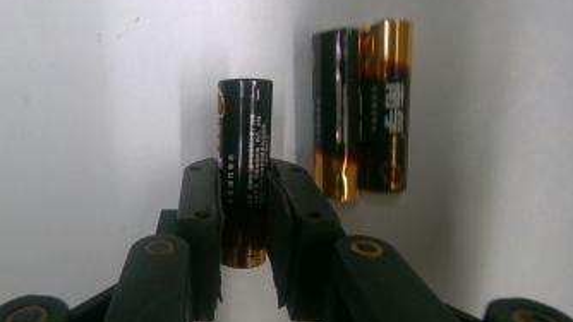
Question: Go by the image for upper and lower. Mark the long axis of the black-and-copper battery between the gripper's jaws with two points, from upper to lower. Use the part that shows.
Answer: (243, 79) and (244, 266)

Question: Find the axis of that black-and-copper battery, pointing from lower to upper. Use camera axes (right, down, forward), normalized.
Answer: [0.02, -0.97, -0.23]

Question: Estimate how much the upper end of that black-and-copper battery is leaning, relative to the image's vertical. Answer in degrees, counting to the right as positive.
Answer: 0

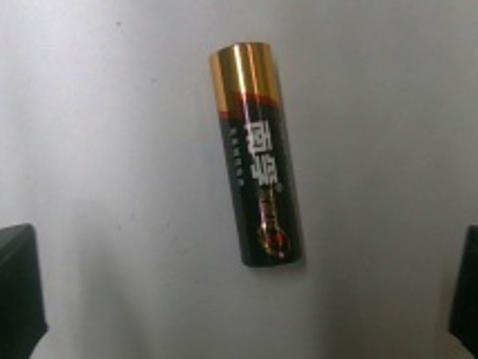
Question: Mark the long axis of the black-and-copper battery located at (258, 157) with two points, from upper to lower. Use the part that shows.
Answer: (240, 43) and (274, 264)

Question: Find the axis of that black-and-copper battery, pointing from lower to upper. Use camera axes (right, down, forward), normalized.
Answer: [-0.16, -0.99, 0.02]

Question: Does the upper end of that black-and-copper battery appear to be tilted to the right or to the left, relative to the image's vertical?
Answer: to the left

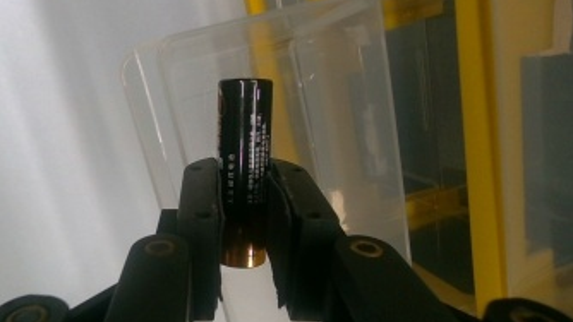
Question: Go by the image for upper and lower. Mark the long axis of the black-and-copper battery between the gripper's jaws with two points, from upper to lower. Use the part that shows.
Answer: (245, 79) and (244, 266)

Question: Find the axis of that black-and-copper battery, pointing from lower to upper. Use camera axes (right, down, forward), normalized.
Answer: [0.01, -1.00, -0.07]

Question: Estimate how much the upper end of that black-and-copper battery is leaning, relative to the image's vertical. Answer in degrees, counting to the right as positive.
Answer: 0

